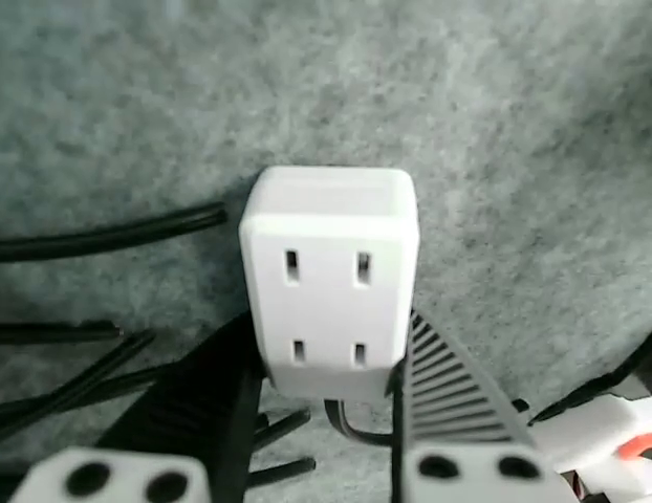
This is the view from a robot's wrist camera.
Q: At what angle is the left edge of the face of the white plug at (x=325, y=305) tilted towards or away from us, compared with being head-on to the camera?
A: Away from us by 7°.
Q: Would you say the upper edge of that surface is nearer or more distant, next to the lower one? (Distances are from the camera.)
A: Nearer.
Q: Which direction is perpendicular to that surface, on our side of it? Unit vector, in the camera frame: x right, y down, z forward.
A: (-0.08, 0.65, -0.76)
